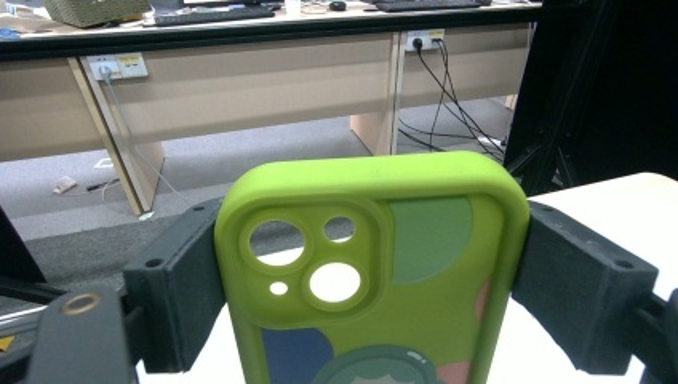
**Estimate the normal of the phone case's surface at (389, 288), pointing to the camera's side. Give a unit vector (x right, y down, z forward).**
(0.08, 0.41, -0.91)

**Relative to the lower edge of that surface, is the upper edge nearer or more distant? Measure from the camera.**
Nearer.

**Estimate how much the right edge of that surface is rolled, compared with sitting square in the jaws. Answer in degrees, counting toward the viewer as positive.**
-4

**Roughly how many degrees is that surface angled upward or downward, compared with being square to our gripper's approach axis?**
7° downward.

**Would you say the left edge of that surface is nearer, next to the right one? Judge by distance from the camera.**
Yes.

